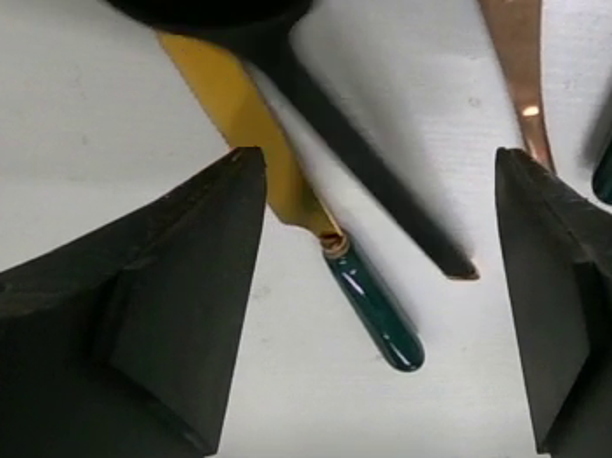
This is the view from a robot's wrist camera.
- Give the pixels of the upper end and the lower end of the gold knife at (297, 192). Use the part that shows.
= (179, 20) and (418, 368)
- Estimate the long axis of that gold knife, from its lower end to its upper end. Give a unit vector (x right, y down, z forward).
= [-0.42, -0.58, -0.70]
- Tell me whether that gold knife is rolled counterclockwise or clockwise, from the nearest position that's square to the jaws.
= counterclockwise
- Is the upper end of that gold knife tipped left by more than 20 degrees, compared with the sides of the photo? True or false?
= true
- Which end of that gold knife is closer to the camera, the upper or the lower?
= upper
